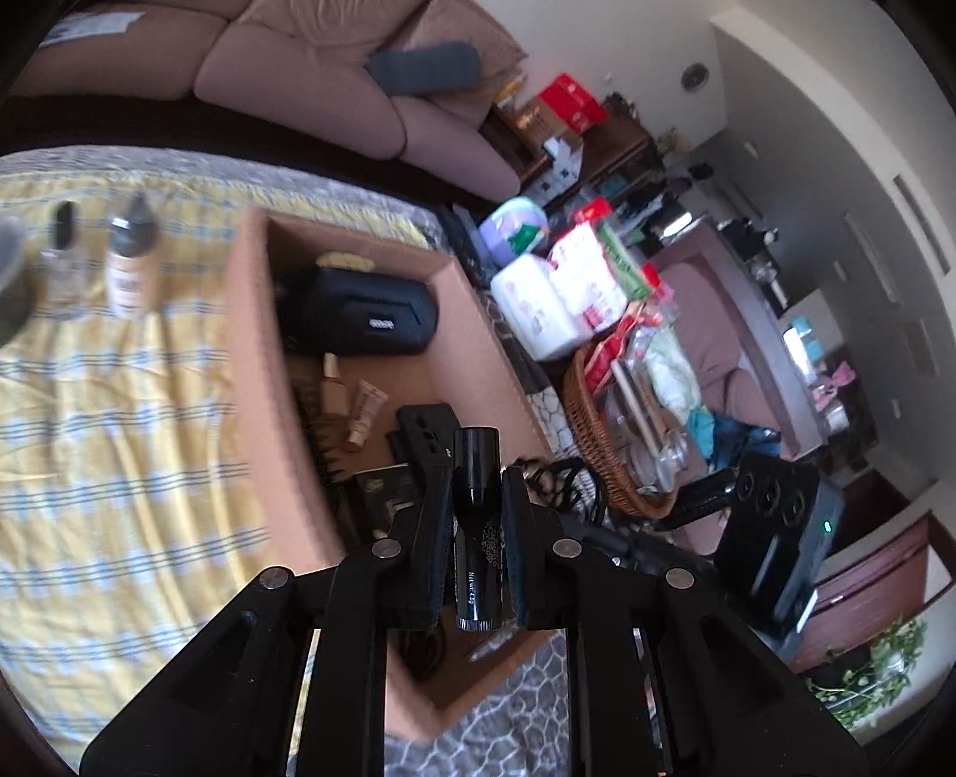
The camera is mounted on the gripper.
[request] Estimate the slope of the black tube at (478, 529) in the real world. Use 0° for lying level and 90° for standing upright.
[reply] 13°.
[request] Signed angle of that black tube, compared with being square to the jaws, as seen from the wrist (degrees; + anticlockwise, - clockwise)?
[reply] 1
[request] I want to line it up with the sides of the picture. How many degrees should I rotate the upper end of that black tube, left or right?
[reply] Turn it right by 1°.
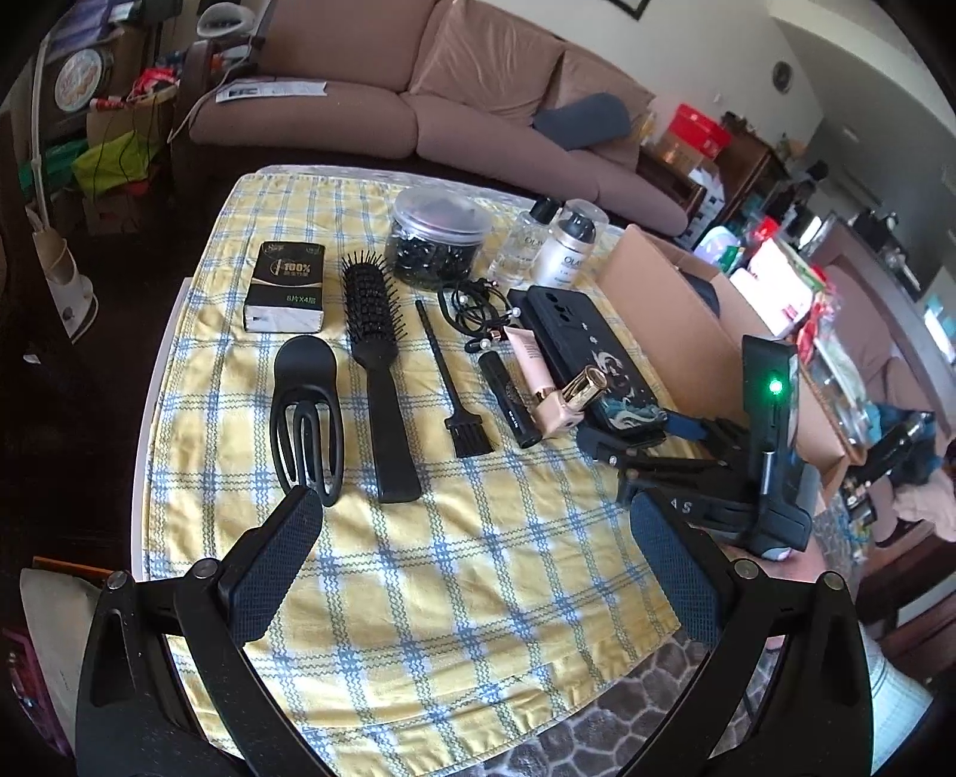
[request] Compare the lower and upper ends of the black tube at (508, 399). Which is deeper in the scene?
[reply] Upper.
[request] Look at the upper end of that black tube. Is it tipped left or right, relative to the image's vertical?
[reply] Left.
